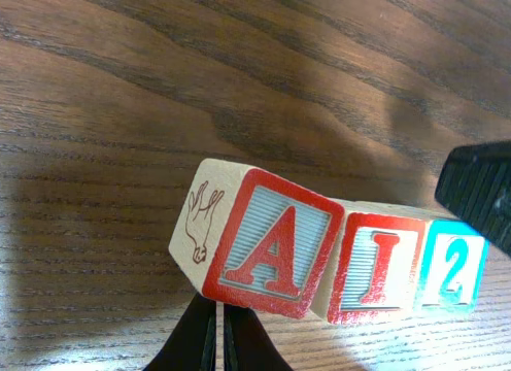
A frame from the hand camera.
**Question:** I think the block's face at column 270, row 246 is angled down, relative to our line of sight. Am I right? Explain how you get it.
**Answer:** Normal (right, down, forward): (0.45, 0.12, -0.88)
Result: yes

